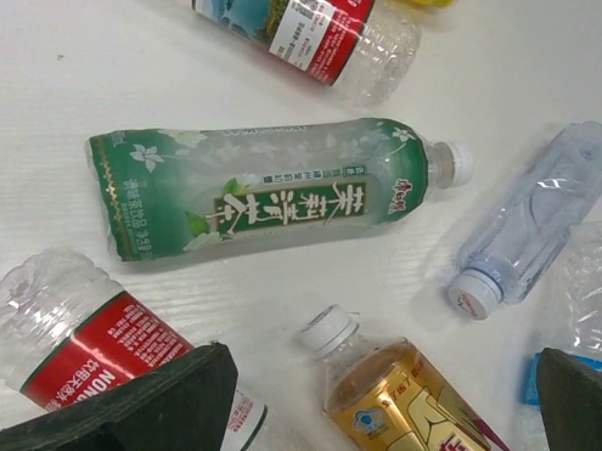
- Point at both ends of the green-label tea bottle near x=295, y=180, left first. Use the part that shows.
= x=101, y=203 and x=471, y=161
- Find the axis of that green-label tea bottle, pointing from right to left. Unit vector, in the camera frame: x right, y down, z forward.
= x=-0.94, y=0.16, z=-0.31
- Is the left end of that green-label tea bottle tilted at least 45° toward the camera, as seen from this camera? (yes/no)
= no
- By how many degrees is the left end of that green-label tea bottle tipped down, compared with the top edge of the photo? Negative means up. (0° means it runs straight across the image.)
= 6
